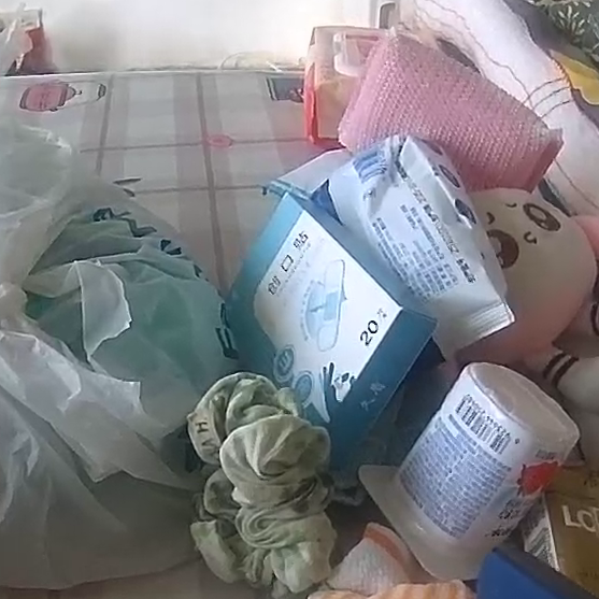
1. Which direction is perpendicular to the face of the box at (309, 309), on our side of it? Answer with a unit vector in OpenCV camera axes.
x=-0.78, y=-0.29, z=-0.55
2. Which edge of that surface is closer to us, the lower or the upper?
lower
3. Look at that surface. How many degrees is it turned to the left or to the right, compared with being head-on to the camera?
left by 54 degrees
